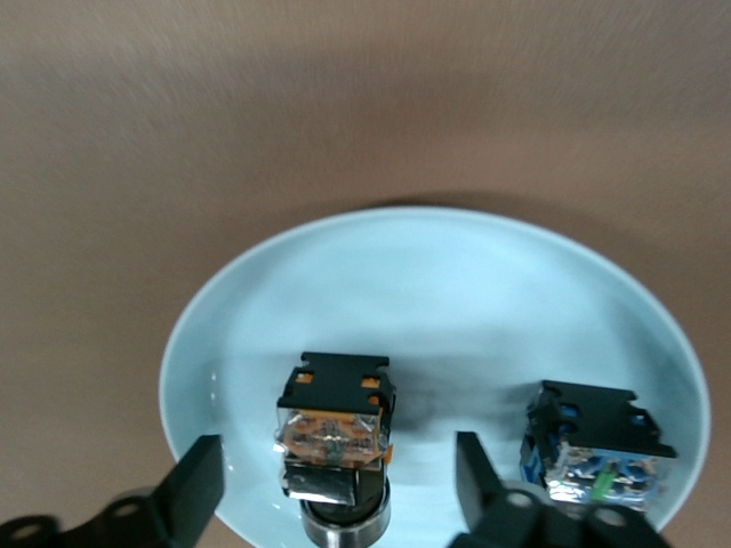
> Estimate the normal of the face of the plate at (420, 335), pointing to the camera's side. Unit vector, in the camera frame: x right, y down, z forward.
(-0.13, 0.45, -0.88)
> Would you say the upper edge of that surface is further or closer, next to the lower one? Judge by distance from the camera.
closer
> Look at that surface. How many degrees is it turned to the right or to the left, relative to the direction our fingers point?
to the left by 8°
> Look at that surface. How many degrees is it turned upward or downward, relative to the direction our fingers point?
downward by 23°
